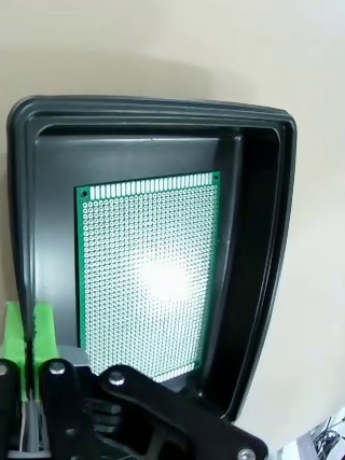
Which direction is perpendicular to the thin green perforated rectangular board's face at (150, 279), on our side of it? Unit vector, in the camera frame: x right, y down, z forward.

x=0.54, y=0.27, z=-0.80

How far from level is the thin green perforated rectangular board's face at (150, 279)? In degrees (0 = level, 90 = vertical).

2 degrees

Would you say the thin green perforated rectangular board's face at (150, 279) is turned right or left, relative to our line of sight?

right

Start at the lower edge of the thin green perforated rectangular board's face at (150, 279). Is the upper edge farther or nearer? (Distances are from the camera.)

nearer

